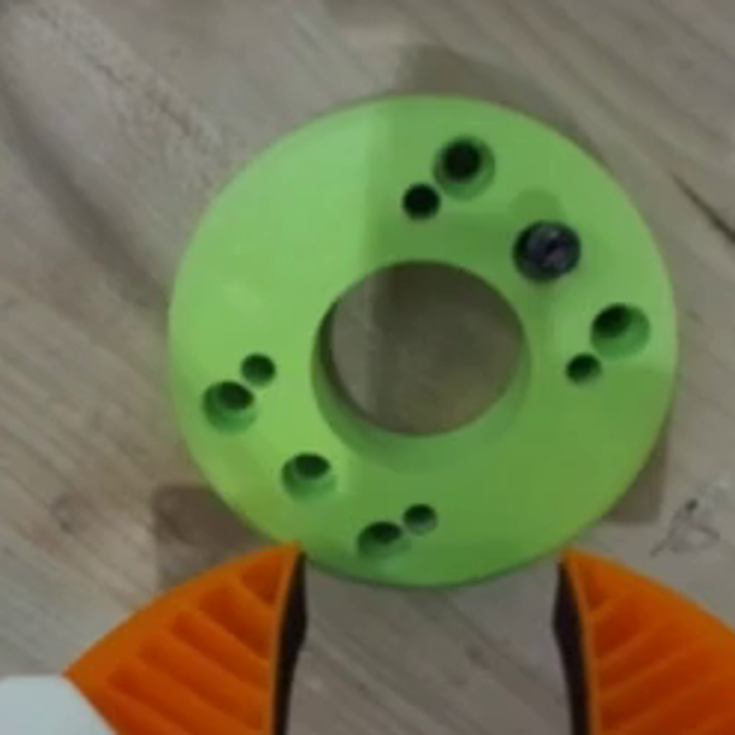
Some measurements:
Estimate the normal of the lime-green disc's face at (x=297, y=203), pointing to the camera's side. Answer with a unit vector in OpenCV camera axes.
[0.02, 0.34, -0.94]
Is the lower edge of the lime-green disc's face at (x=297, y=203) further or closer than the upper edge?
Further.
